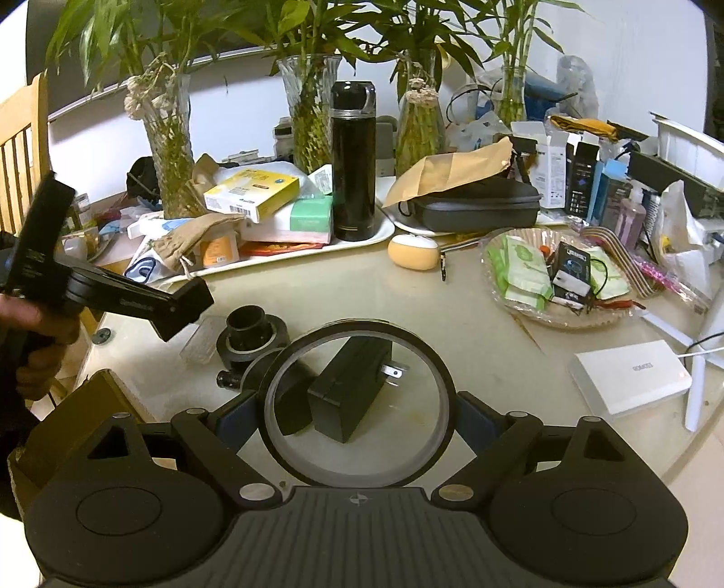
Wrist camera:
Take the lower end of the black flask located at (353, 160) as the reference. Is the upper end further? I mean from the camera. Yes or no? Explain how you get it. Ends: upper (353, 81); lower (353, 240)
Axis, lower to upper (right, down, forward): x=0.01, y=-0.81, z=-0.58
Result: No.
